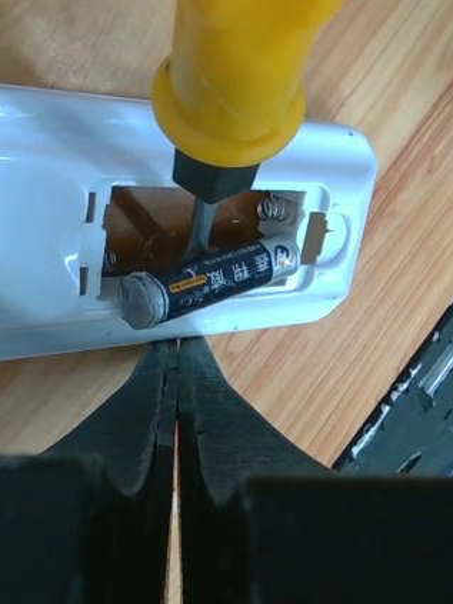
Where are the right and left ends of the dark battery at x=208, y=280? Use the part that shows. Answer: x=298, y=249 and x=120, y=311
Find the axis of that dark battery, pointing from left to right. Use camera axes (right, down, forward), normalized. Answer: (0.81, -0.30, 0.51)
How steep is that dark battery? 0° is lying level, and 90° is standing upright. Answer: 1°
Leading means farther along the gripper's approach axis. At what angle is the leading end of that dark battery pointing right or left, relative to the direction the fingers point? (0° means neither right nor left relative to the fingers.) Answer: right by 59°
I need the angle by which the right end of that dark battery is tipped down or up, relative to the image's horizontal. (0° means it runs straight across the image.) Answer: up by 19°
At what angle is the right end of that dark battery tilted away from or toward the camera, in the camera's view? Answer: away from the camera by 30°
